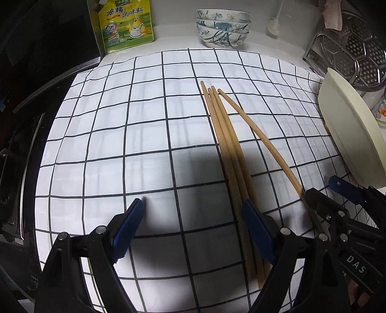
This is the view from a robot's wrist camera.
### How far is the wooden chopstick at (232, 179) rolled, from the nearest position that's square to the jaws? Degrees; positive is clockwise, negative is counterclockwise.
-12

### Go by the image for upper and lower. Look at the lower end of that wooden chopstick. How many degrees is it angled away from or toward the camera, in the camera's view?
21° toward.

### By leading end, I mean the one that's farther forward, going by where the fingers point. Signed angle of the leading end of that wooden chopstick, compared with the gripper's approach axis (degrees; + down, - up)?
-52

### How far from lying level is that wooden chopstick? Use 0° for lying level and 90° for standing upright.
1°.

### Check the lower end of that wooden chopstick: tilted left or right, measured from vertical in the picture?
Right.

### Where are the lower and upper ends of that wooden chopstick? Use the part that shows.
(250, 279) and (201, 81)

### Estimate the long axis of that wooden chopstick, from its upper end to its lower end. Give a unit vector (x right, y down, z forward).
[0.17, 0.90, -0.41]

